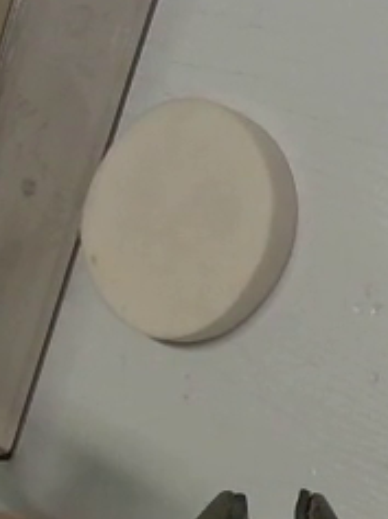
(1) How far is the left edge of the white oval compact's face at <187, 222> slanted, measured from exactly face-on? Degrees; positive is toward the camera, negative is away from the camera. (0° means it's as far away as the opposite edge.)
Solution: -38
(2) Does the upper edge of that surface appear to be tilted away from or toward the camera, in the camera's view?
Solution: Away.
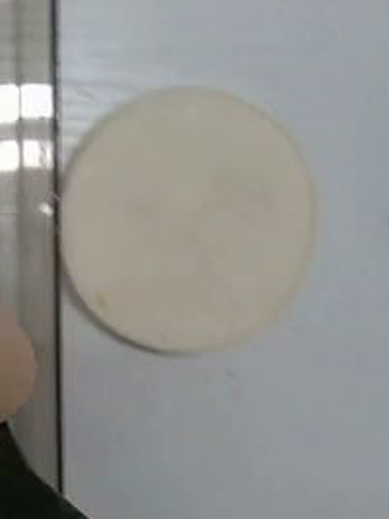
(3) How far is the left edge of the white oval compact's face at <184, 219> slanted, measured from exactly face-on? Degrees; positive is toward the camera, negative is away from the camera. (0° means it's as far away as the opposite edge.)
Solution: 20
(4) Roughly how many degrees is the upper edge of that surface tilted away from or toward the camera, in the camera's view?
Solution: 0 degrees.
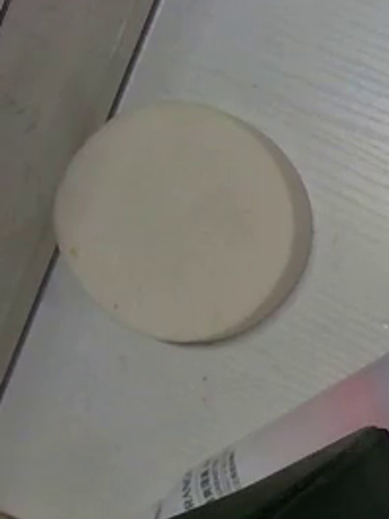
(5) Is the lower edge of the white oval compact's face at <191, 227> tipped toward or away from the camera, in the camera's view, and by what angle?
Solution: 6 degrees toward.
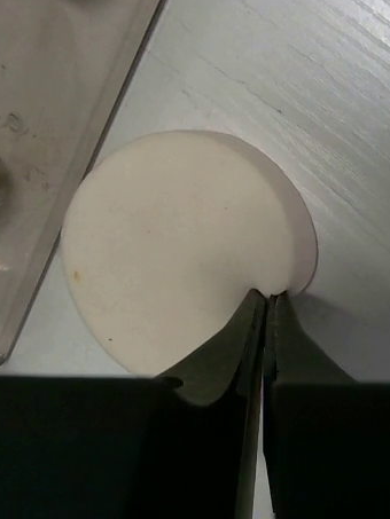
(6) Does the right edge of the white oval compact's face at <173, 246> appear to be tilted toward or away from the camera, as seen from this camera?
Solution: Toward.
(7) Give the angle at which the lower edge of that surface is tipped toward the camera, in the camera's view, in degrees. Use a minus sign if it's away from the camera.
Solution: -14
